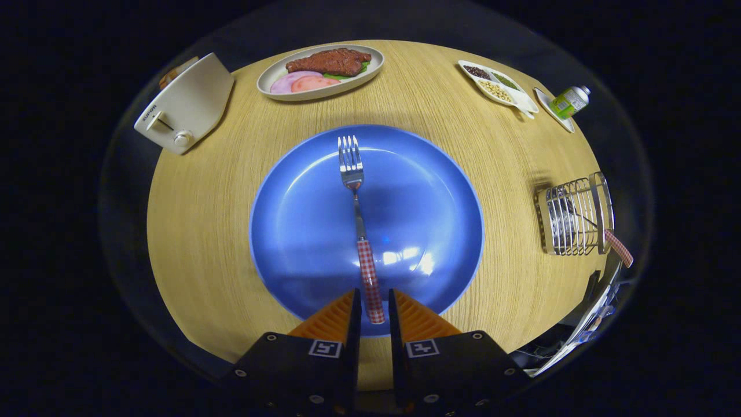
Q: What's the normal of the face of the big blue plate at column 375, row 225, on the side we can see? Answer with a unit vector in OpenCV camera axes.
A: (0.00, -0.15, -0.99)
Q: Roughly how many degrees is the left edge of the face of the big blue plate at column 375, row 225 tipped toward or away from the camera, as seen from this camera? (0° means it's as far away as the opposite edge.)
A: toward the camera by 2°
